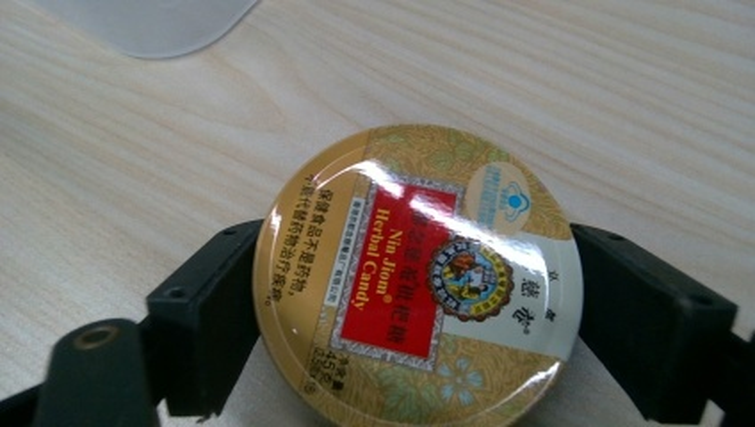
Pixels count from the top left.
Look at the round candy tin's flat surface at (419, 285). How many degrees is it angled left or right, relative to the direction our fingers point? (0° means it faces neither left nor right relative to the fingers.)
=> left by 2°
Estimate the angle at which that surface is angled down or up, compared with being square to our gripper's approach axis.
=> up by 36°
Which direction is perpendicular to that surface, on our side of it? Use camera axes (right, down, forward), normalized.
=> (-0.03, -0.30, -0.95)
